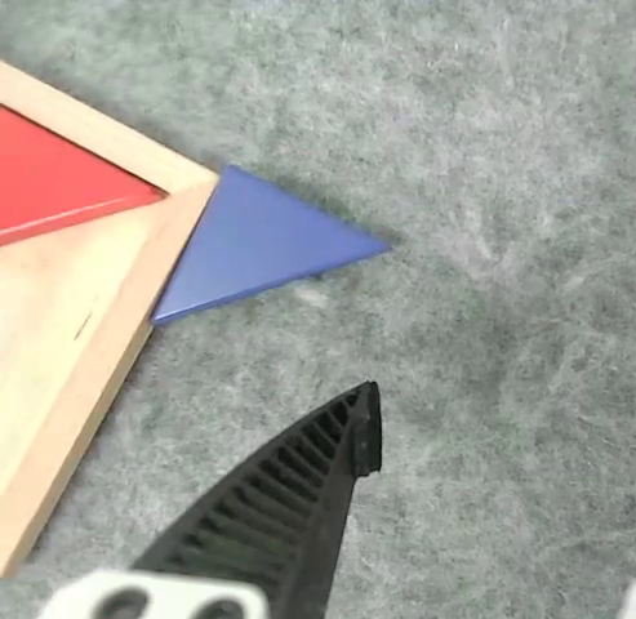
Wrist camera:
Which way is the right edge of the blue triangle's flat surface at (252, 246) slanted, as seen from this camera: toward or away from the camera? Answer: Toward
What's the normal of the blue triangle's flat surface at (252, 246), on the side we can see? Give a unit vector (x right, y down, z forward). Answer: [-0.11, 0.00, -0.99]
